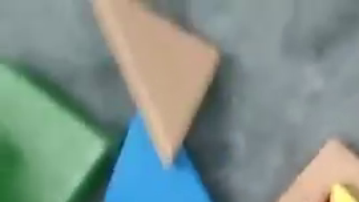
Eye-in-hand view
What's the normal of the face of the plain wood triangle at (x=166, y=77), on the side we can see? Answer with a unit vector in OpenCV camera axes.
(-0.05, -0.27, -0.96)
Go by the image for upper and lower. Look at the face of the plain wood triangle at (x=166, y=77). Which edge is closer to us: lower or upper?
Lower
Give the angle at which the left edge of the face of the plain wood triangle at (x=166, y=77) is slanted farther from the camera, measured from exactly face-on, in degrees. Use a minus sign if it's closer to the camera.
4
